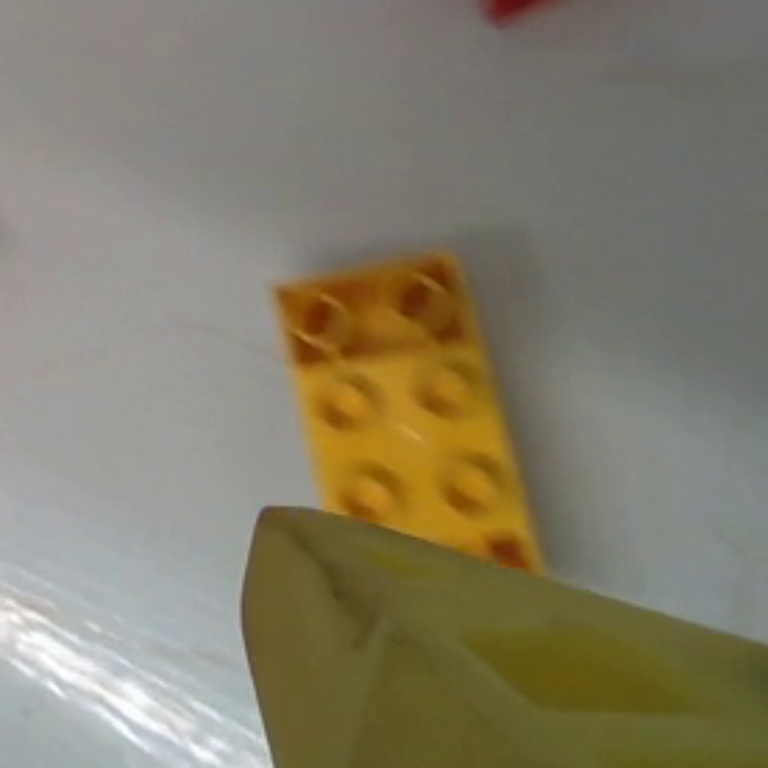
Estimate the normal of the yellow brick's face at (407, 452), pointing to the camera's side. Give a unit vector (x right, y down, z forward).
[-0.06, 0.04, -1.00]

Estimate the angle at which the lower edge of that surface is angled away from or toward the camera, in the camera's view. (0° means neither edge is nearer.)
Away from the camera by 5 deg.

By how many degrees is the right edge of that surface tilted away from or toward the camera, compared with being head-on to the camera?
Toward the camera by 3 deg.

